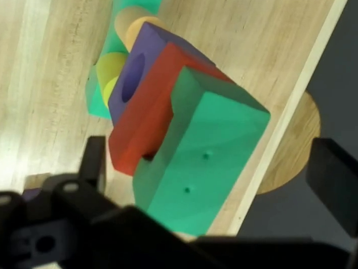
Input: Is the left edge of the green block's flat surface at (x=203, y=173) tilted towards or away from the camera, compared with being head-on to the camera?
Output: towards the camera
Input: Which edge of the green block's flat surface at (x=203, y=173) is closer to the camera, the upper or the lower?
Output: the upper edge
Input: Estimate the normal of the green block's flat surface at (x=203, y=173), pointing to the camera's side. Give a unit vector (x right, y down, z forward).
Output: (0.24, 0.50, -0.83)
